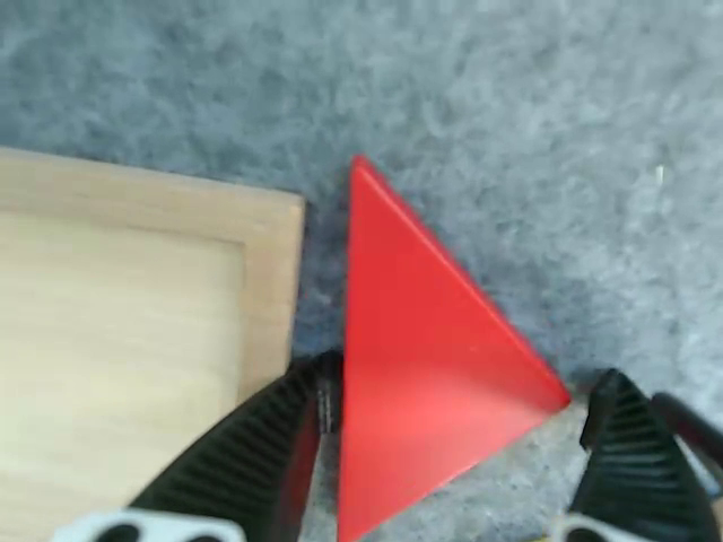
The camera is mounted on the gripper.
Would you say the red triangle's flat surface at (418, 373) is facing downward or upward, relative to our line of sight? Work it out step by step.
Normal (right, down, forward): x=-0.06, y=0.37, z=-0.93
Result: Down

